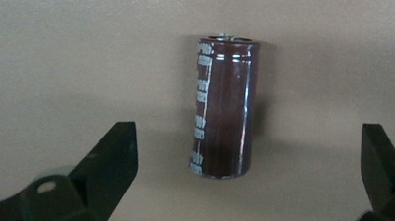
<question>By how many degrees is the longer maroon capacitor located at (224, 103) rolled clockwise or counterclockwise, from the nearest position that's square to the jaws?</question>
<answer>clockwise by 5 degrees</answer>
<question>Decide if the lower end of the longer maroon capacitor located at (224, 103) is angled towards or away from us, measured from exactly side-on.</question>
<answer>away from us</answer>
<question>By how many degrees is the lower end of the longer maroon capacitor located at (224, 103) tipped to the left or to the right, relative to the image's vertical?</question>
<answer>to the left by 4 degrees</answer>
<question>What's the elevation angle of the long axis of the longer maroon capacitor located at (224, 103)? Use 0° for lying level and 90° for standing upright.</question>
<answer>0 degrees</answer>
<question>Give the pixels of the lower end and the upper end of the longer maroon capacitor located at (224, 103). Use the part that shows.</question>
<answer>(218, 178) and (229, 35)</answer>
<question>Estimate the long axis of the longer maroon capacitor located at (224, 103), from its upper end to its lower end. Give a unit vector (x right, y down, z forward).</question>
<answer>x=-0.05, y=0.96, z=0.27</answer>
